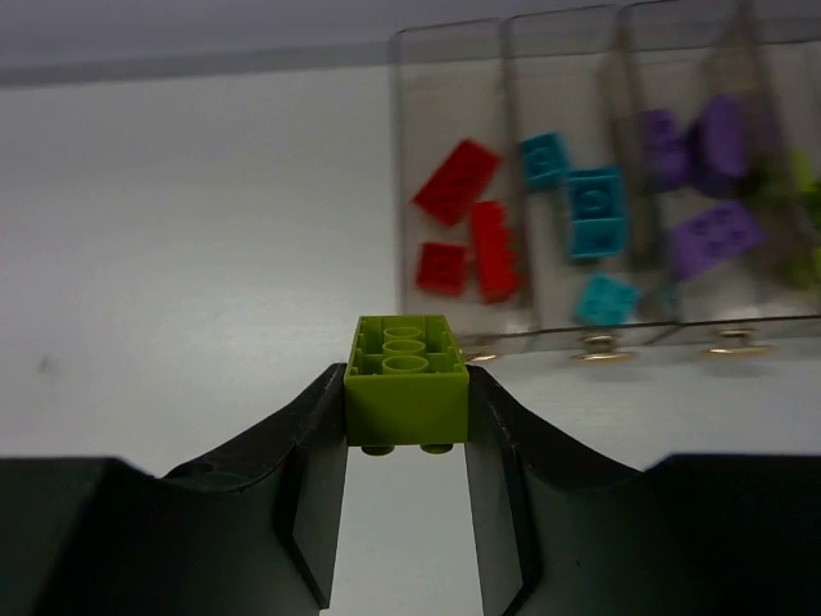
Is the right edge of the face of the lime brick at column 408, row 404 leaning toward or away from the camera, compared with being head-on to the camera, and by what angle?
3 degrees away
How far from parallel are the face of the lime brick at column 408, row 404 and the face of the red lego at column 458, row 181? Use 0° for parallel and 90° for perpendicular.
25 degrees
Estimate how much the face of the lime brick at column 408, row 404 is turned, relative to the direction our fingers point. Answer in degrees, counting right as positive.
4
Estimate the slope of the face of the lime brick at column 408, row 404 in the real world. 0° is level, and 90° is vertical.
28 degrees
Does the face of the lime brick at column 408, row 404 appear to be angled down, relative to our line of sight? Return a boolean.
true
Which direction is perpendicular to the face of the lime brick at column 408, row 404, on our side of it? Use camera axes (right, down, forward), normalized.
x=0.05, y=0.21, z=-0.98
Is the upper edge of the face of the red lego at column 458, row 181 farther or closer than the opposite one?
farther
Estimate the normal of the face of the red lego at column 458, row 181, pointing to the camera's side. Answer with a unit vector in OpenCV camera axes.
x=-0.12, y=-0.19, z=-0.97
